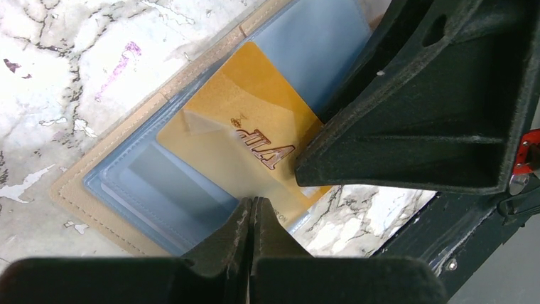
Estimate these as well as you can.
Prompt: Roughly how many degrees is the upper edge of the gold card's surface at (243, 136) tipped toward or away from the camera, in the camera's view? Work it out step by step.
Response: Normal (right, down, forward): (0.28, 0.38, -0.88)
Result: toward by 20°

